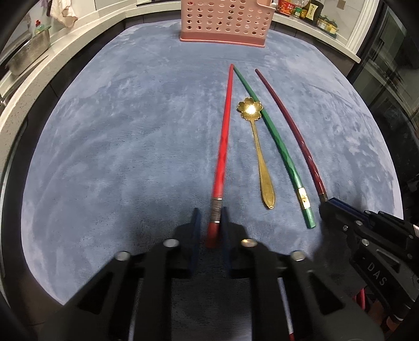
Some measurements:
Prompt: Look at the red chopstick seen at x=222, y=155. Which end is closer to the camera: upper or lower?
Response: lower

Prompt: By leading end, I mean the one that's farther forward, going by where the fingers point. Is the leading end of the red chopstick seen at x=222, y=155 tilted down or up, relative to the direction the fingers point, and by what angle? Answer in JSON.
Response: {"direction": "up", "degrees": 51}

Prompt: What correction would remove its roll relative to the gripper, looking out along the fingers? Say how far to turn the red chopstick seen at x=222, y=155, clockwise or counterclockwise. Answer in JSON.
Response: {"turn": "counterclockwise", "degrees": 10}

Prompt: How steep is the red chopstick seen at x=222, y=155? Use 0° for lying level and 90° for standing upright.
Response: 0 deg

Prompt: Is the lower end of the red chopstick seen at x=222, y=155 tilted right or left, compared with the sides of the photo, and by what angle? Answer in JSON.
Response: {"direction": "left", "degrees": 7}

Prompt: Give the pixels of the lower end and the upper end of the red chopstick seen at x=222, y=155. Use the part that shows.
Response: x=210, y=247 and x=231, y=64

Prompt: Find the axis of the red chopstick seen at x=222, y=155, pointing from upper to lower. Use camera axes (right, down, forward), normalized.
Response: (-0.14, 0.91, -0.40)

